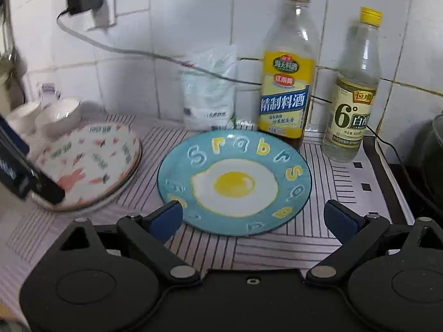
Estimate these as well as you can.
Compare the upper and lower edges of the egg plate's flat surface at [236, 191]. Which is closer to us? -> lower
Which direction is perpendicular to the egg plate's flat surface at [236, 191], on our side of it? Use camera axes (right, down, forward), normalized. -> x=-0.03, y=-0.77, z=-0.64
